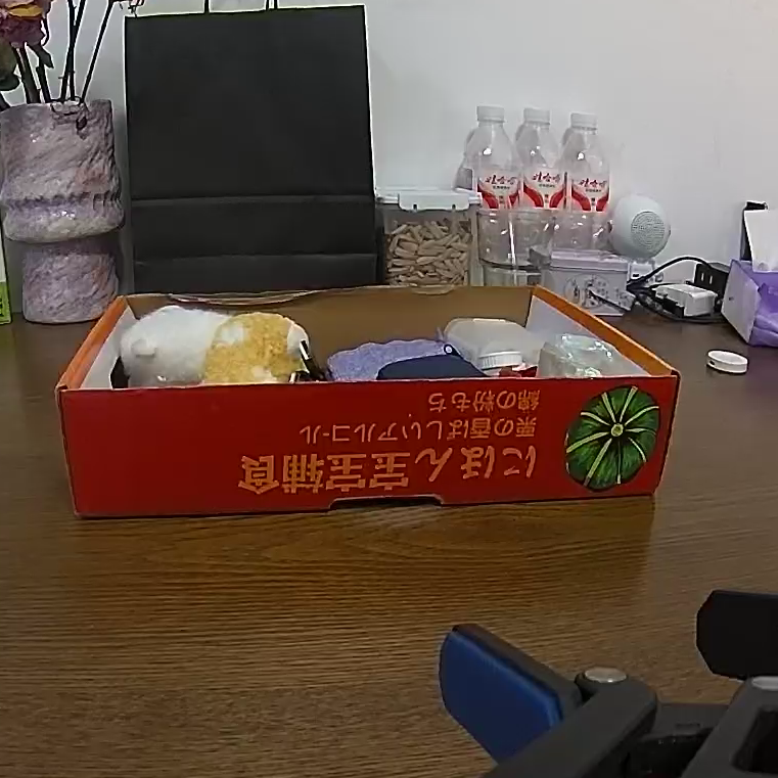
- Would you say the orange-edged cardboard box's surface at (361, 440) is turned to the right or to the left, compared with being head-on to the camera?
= Right.
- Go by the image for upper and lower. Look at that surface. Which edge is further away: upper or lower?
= Lower.
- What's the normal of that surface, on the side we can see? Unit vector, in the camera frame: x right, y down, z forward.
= x=0.18, y=0.37, z=-0.91
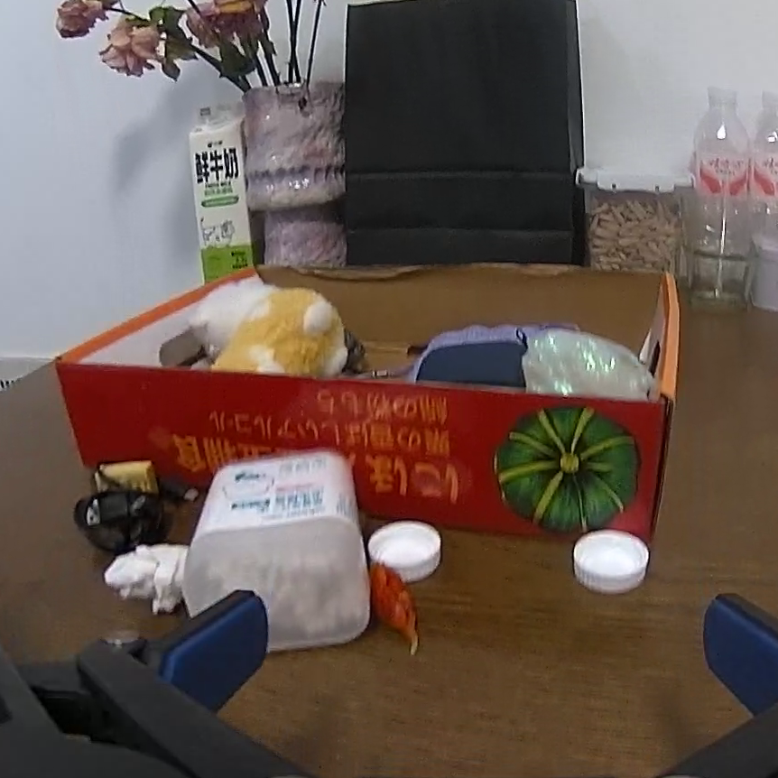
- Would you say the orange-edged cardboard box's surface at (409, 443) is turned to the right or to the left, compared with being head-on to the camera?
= Left.
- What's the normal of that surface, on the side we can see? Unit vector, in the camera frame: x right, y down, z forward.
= x=-0.36, y=0.42, z=-0.83
